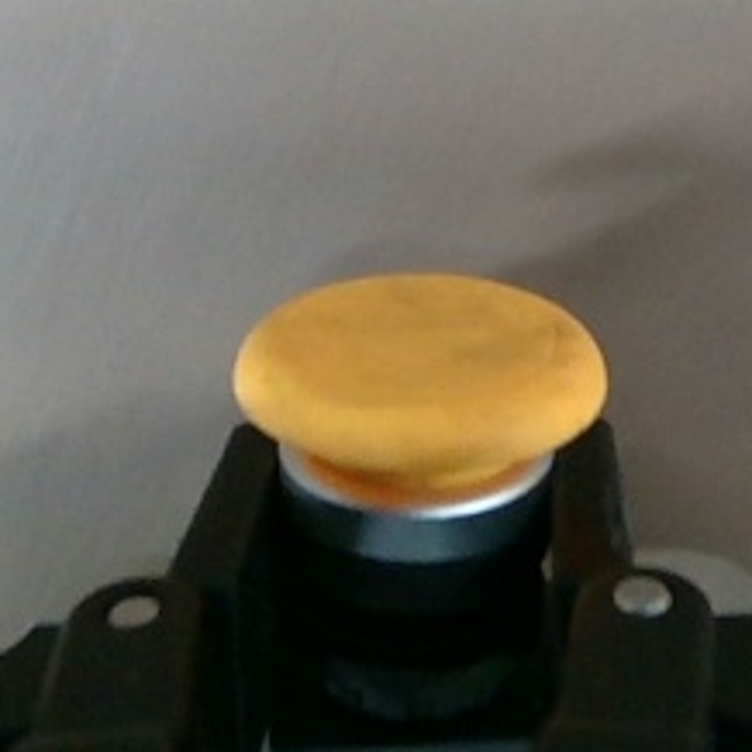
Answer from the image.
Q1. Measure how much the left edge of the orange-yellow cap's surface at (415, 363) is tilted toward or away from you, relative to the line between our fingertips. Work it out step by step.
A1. Normal (right, down, forward): [-0.09, -0.82, -0.56]
Line between the fingertips: [1.00, 0.00, -0.09]
Result: 2 degrees away from me.

